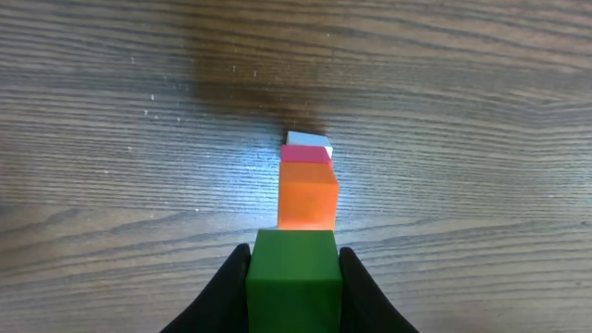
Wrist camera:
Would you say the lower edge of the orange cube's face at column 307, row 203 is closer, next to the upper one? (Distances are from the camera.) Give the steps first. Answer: Normal (right, down, forward): [0.05, 0.14, -0.99]
Result: No
